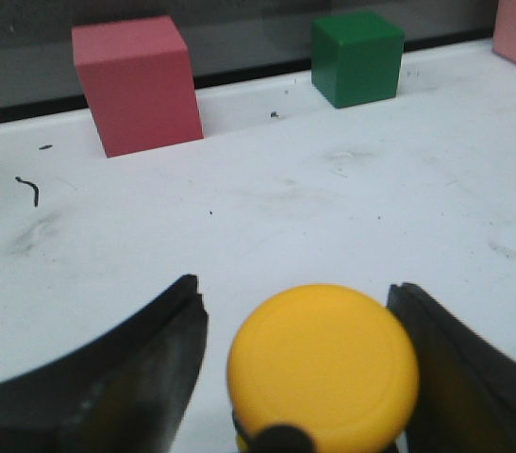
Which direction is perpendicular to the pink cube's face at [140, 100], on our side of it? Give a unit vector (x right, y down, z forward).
[0.30, 0.65, -0.70]
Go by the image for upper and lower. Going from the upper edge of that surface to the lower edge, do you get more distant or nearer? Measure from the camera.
more distant
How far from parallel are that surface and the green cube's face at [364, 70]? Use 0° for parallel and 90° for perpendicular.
3 degrees
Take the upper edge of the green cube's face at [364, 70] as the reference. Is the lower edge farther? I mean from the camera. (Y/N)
Y
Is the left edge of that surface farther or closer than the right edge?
closer
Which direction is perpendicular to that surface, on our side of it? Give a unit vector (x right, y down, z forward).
[0.25, 0.64, -0.72]
